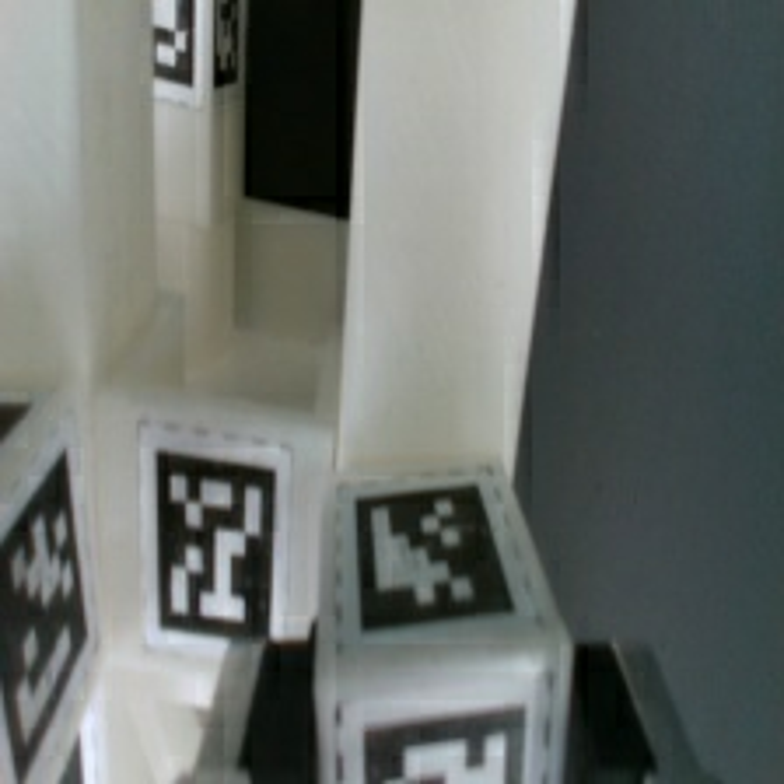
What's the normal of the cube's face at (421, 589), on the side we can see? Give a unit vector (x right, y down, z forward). x=-0.01, y=-0.89, z=-0.45
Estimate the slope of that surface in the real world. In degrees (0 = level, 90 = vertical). 84 deg
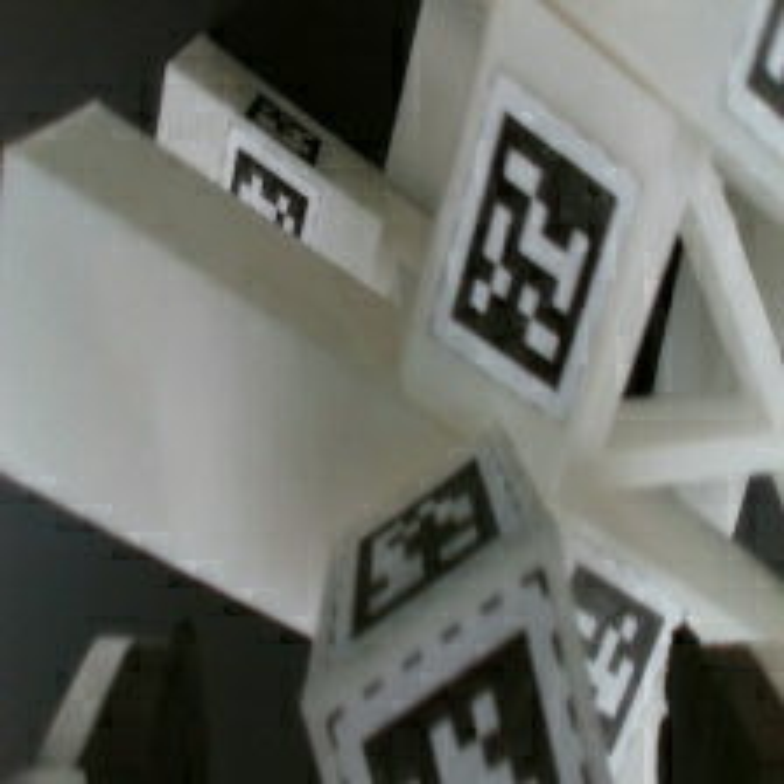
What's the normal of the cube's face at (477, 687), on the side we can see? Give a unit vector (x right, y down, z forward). x=0.02, y=0.21, z=-0.98
